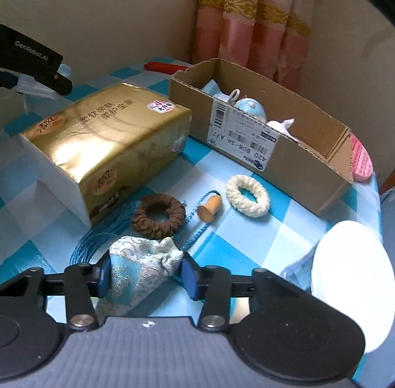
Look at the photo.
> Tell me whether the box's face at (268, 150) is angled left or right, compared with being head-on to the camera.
left
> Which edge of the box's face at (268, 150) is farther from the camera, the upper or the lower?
lower
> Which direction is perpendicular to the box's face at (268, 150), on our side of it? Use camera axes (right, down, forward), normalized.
(-0.52, 0.62, -0.59)
